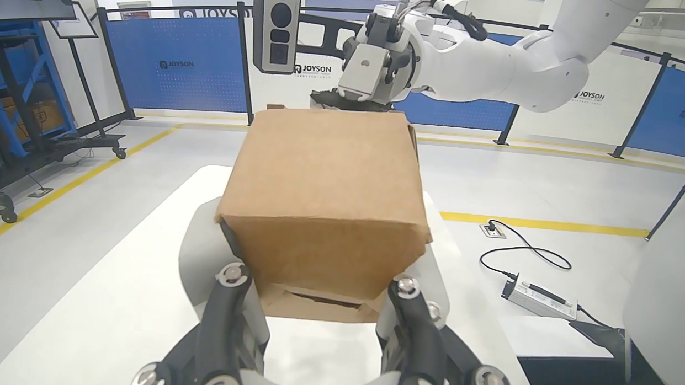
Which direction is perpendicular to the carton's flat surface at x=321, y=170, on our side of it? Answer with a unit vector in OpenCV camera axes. [0.05, -0.67, -0.74]
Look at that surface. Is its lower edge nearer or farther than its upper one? nearer
